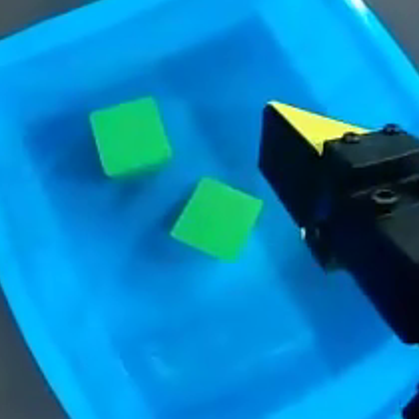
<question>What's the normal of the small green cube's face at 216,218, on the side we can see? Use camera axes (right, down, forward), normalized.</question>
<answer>x=0.12, y=-0.07, z=-0.99</answer>
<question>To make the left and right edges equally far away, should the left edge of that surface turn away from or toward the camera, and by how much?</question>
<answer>Turn it away from the camera by 8°</answer>
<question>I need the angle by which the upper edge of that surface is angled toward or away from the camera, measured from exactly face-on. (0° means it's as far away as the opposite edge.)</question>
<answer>Away from the camera by 3°</answer>
